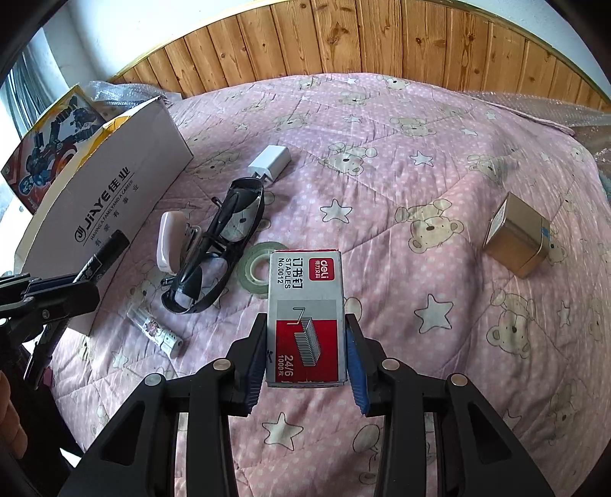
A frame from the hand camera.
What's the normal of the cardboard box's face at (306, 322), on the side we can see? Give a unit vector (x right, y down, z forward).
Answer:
x=-0.03, y=-0.49, z=-0.87
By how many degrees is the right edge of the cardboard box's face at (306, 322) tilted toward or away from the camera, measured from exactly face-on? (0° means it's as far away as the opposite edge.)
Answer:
1 deg toward
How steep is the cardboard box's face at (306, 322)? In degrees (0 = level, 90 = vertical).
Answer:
8 deg
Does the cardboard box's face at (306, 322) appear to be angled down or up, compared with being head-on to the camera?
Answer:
Up
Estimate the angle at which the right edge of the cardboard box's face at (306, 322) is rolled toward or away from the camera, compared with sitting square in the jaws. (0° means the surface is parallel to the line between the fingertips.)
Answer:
2 deg toward
